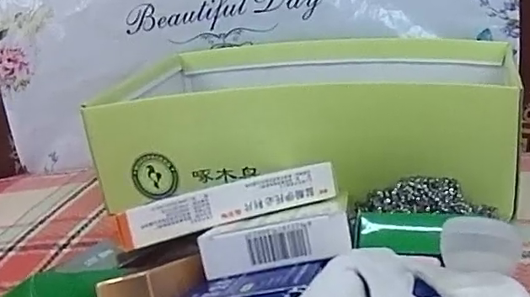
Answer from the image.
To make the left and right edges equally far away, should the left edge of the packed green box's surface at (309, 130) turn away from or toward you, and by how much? Turn it 14 degrees toward me
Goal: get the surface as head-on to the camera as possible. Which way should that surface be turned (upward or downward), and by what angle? Turn it 20 degrees up
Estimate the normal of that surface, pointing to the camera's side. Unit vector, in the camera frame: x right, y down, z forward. x=-0.29, y=0.36, z=-0.89
